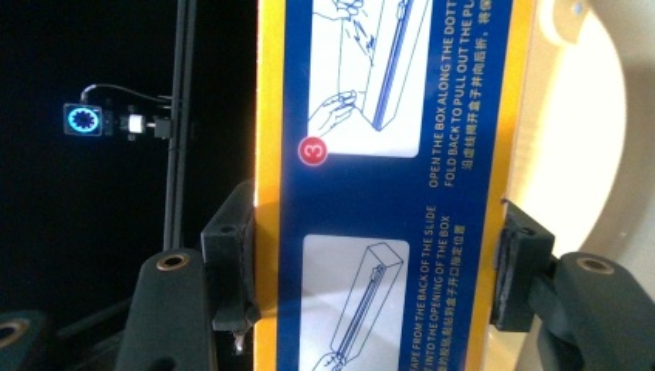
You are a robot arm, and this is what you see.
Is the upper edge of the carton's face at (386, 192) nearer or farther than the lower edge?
nearer
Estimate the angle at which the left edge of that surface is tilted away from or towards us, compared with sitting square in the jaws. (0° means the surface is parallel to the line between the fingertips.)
away from us by 5 deg
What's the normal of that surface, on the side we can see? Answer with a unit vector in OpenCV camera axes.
(-0.08, 0.19, -0.98)
